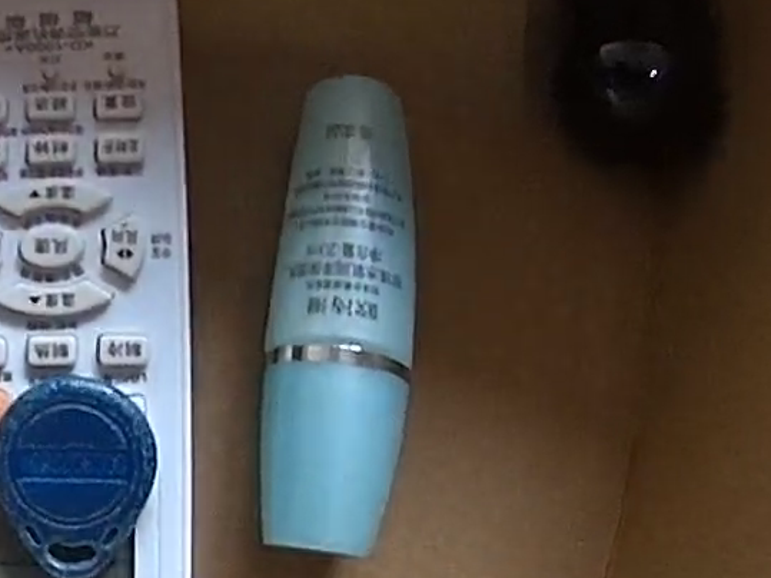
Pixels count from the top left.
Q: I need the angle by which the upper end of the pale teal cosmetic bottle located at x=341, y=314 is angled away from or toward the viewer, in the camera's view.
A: 20° away.
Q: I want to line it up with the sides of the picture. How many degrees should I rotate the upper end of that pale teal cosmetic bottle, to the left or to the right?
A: Turn it 6° left.
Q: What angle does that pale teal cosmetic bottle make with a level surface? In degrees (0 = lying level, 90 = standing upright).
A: 3°.
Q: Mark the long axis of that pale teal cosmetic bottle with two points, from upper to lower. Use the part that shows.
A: x=357, y=75 and x=310, y=553
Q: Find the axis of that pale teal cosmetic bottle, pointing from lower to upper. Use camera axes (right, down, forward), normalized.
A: [0.09, -0.93, 0.35]
